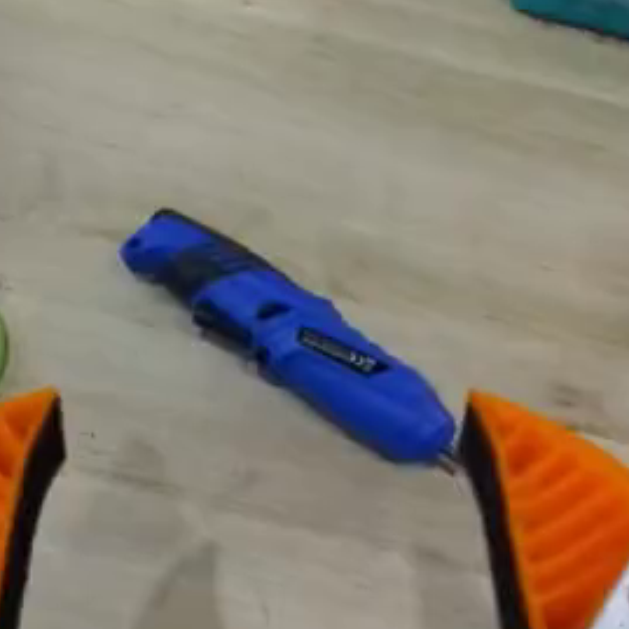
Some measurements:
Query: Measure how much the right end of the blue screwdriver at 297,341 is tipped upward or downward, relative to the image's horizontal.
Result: 37° downward.
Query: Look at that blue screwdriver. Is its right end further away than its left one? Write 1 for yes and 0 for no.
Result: 0
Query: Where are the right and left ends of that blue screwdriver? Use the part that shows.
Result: 459,464 and 139,220
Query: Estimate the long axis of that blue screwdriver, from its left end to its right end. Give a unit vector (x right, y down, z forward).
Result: x=0.79, y=0.60, z=-0.16
